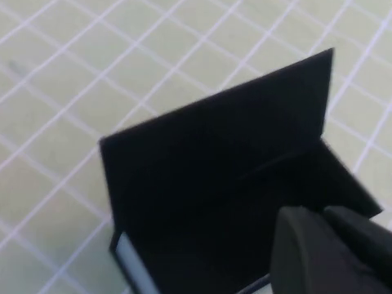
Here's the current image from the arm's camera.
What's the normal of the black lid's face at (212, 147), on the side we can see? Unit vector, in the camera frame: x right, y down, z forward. [0.53, 0.53, -0.67]
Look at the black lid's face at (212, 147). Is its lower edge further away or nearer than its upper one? Further away
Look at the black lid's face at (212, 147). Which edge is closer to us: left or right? Left
